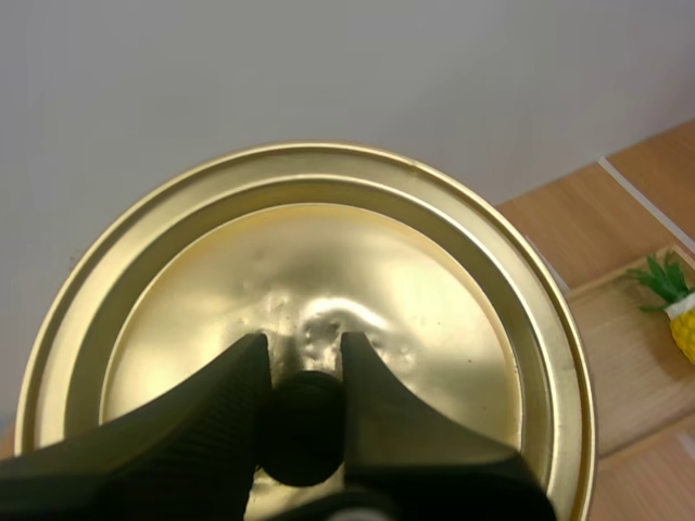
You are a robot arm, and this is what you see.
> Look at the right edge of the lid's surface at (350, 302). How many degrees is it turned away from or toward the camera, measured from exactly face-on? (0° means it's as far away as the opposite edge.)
0°
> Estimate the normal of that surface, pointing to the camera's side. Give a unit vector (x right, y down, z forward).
[0.00, -0.19, -0.98]
